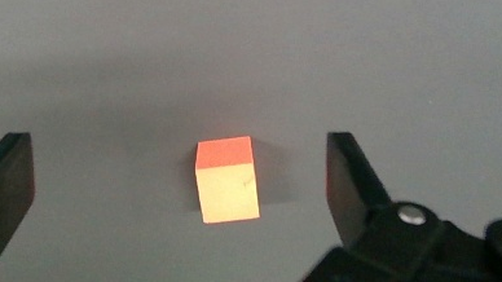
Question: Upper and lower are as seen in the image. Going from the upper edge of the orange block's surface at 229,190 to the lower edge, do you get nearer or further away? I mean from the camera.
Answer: further away

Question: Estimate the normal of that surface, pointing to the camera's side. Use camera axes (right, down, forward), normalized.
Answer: x=0.05, y=0.46, z=-0.89

